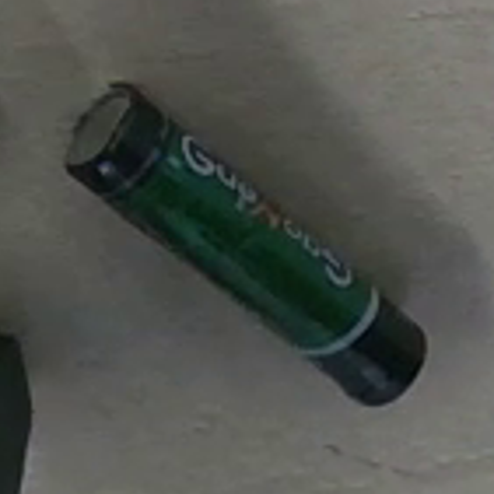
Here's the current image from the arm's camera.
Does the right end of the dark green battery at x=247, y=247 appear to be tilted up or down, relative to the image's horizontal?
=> down
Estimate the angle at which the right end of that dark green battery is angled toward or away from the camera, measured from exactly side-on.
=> away by 29°
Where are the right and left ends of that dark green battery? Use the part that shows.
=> x=412, y=382 and x=84, y=114
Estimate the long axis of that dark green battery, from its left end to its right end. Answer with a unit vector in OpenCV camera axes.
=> [0.68, 0.55, 0.48]
